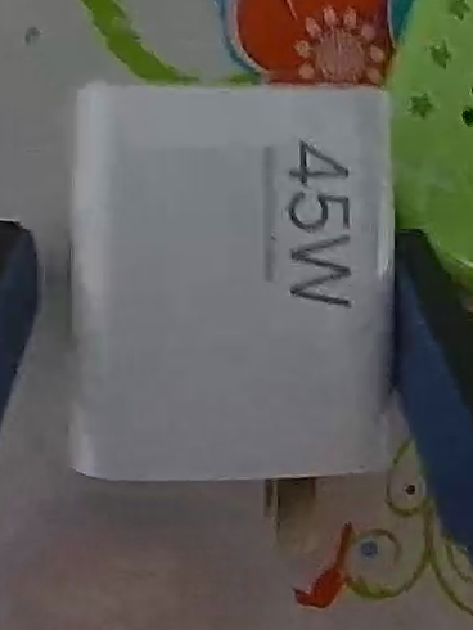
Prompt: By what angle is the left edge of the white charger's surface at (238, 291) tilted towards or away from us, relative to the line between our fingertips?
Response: 0 degrees

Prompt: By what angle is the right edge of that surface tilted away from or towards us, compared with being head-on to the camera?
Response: 4 degrees away from us

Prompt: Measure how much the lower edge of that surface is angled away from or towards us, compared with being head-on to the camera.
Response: 5 degrees away from us

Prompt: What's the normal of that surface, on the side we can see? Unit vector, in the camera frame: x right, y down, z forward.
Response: x=0.07, y=0.12, z=-0.99

